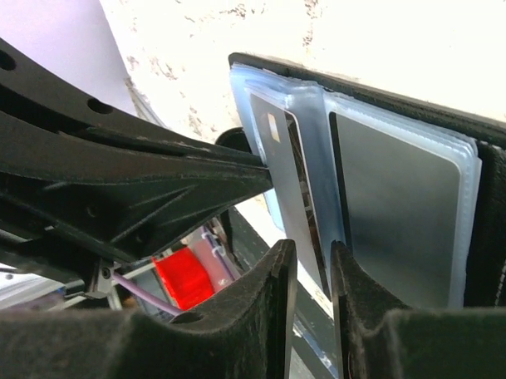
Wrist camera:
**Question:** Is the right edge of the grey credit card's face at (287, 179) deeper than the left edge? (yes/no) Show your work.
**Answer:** Normal (right, down, forward): x=-0.89, y=0.37, z=-0.26
Result: no

